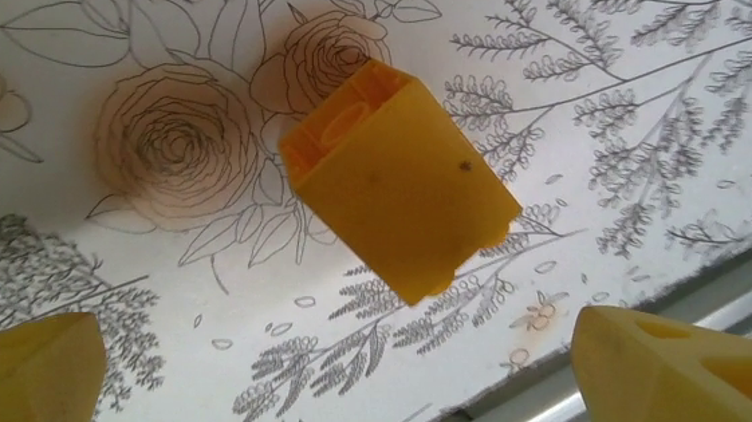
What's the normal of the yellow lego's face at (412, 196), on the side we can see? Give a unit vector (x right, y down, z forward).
(0.16, 0.32, -0.93)

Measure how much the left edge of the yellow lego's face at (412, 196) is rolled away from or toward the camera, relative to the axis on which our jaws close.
toward by 5 degrees

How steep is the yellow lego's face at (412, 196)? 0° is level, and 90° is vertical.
7 degrees

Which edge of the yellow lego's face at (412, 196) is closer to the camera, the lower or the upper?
upper

